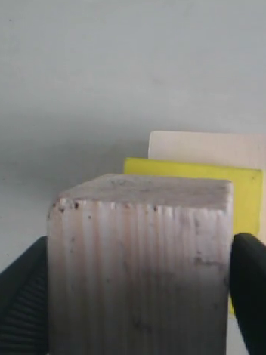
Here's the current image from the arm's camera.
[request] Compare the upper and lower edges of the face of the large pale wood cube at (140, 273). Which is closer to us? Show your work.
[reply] Normal (right, down, forward): [-0.23, 0.19, -0.96]
Result: The upper edge
